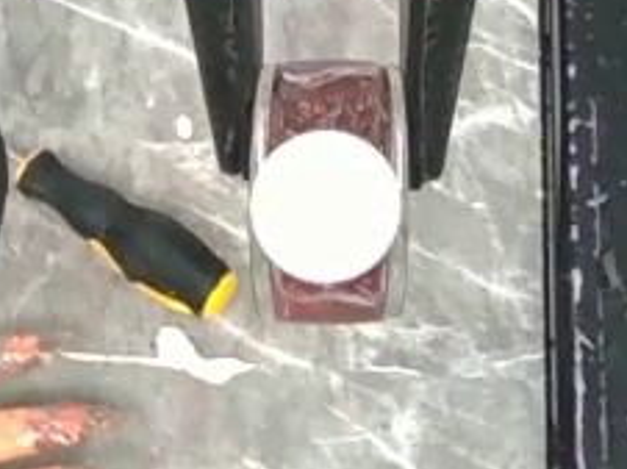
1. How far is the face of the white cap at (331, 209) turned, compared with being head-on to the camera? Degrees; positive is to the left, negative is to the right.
-1
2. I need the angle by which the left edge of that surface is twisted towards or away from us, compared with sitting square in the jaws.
towards us by 4 deg
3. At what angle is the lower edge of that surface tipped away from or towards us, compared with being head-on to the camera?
away from us by 3 deg
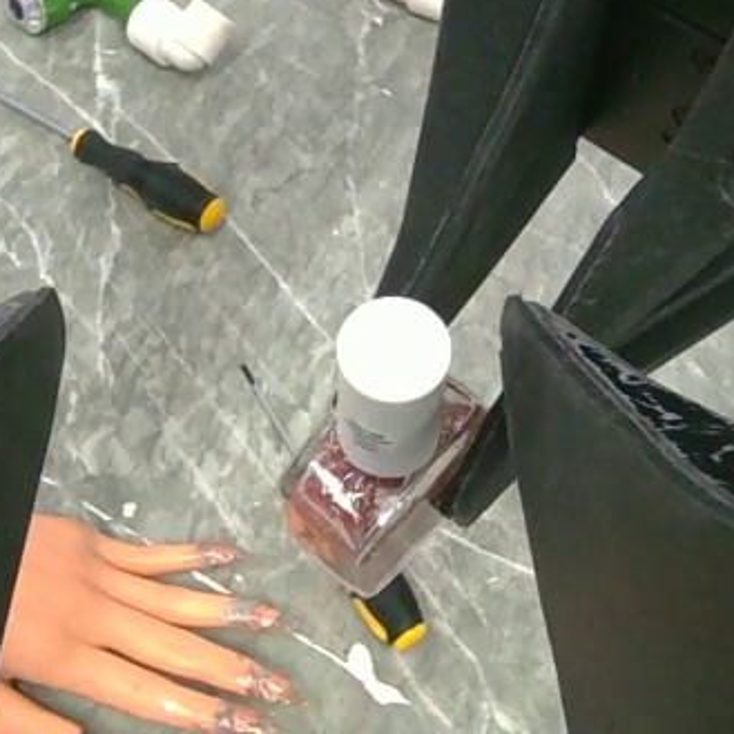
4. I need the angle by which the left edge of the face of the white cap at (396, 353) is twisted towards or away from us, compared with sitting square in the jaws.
away from us by 5 deg
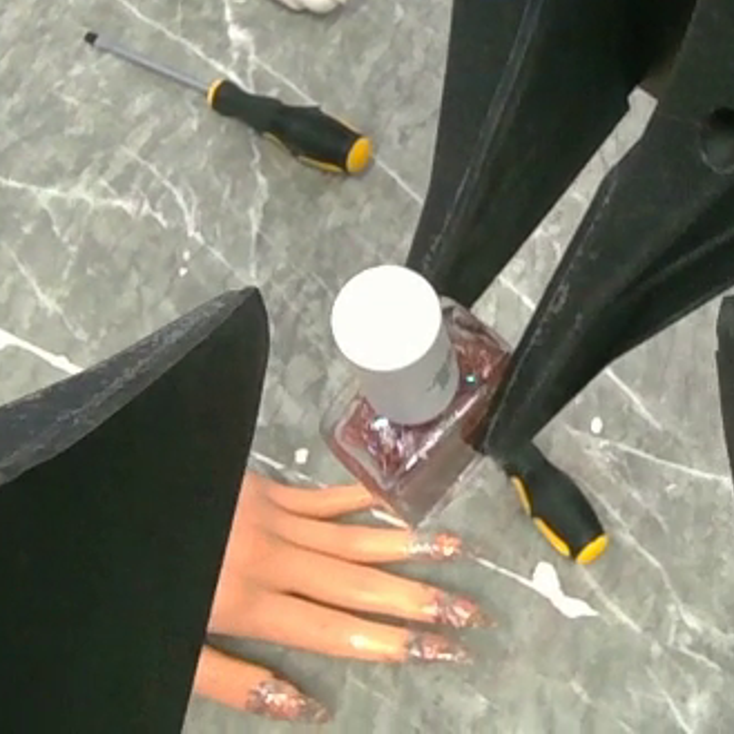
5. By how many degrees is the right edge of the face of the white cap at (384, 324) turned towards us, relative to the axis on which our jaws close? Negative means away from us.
2
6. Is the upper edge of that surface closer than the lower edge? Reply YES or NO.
NO
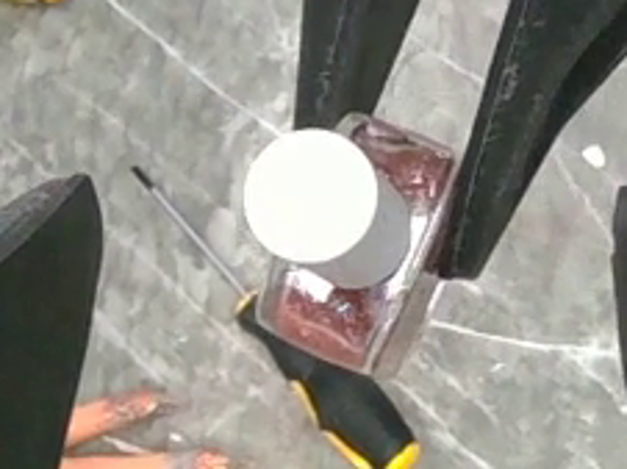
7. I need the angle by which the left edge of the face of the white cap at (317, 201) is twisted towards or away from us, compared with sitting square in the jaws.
away from us by 7 deg
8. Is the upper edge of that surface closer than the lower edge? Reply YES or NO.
NO
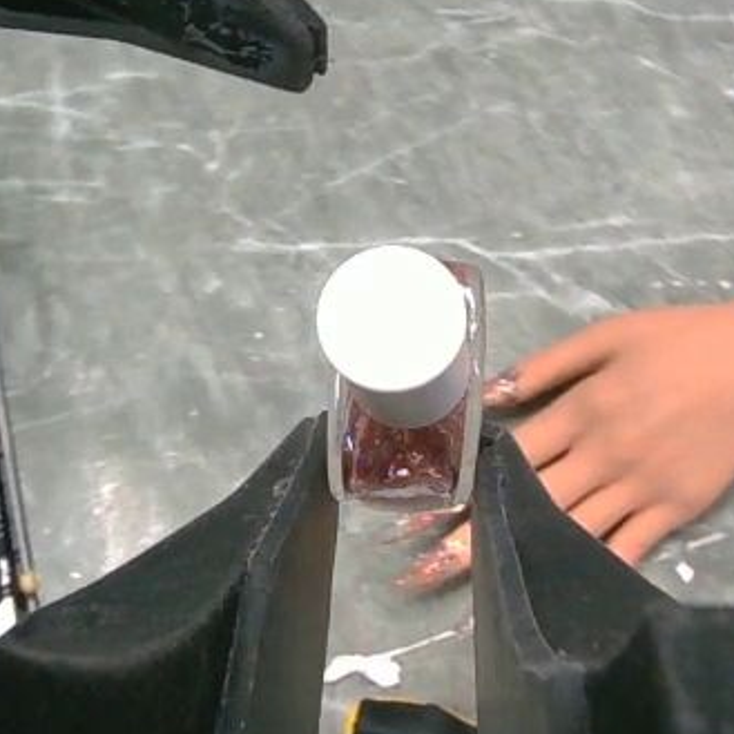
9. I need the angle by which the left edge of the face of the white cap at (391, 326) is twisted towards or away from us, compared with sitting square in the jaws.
0 deg
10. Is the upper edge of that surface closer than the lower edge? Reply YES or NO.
NO
